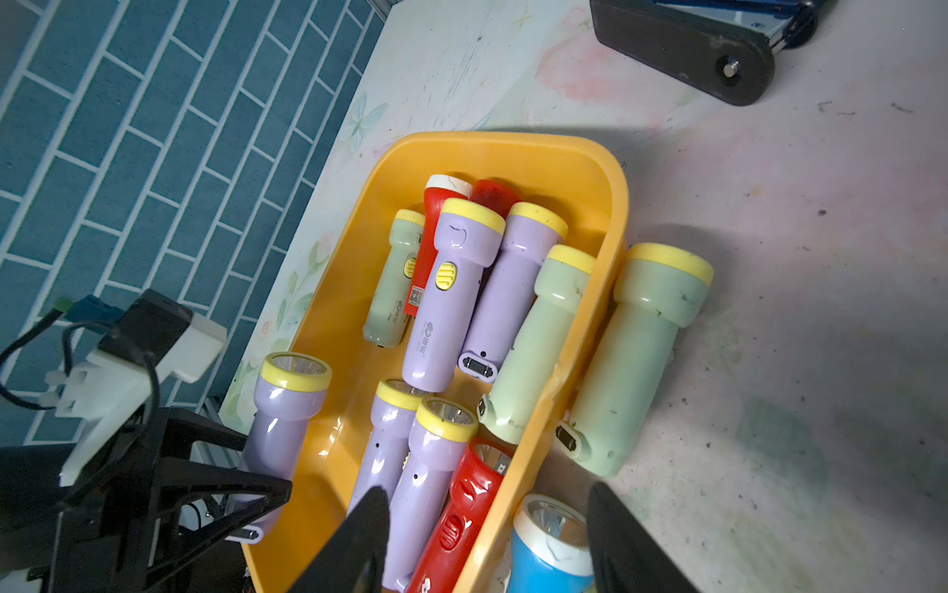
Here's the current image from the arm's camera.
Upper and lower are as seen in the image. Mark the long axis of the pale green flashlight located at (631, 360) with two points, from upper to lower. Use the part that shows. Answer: (679, 248) and (585, 469)
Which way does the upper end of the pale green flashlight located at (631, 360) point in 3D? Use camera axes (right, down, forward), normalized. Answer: (0.40, -0.92, -0.01)
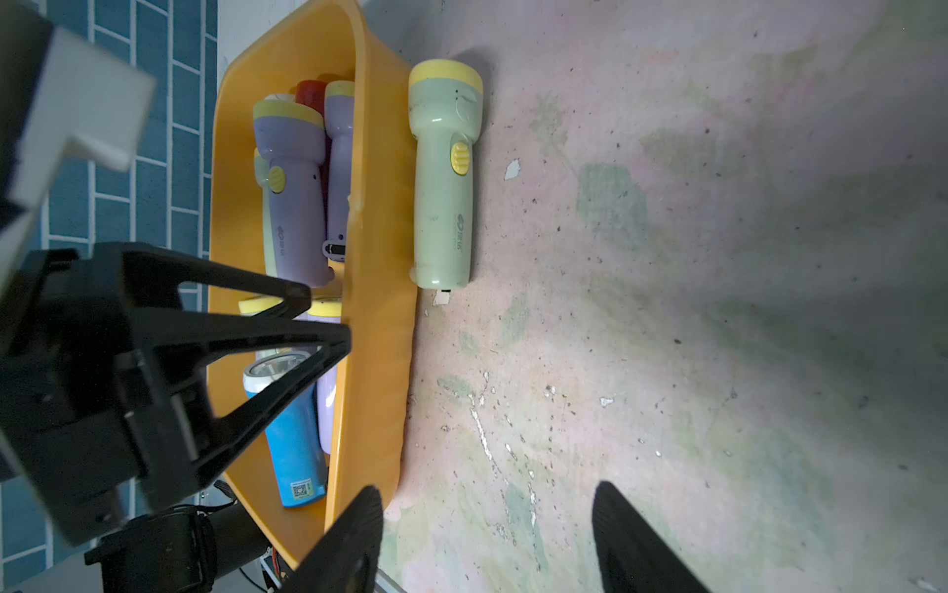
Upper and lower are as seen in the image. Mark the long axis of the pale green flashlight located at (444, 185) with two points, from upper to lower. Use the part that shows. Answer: (443, 59) and (444, 289)
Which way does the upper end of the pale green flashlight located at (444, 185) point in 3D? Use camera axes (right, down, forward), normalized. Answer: (0.00, -1.00, -0.07)
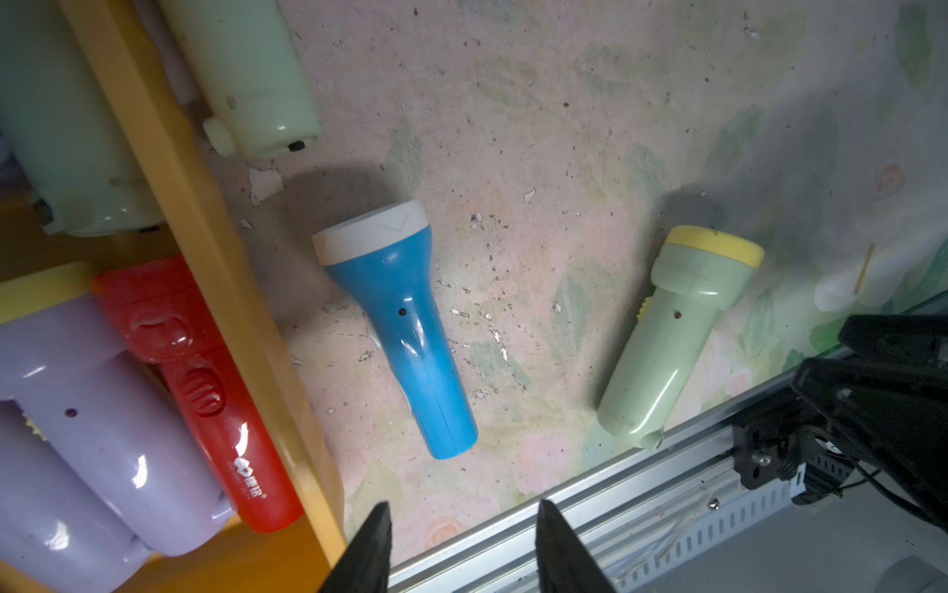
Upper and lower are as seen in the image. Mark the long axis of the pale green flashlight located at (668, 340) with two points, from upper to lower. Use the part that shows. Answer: (721, 231) and (620, 439)
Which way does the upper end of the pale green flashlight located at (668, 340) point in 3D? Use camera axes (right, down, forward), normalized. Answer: (0.27, -0.92, -0.26)
